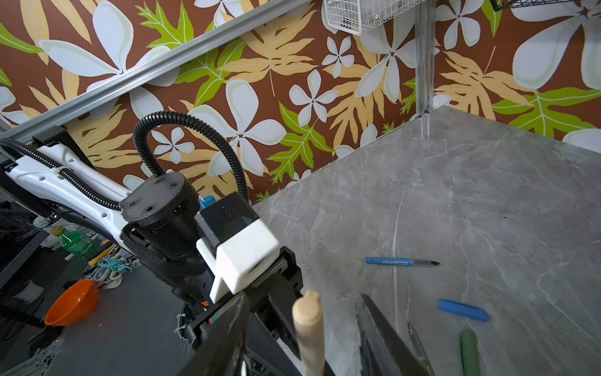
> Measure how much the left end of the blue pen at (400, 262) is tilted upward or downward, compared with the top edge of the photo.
upward by 3 degrees
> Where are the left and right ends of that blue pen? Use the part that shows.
(365, 260) and (440, 264)
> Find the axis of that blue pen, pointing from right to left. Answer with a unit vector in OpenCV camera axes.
[-0.91, 0.08, 0.40]
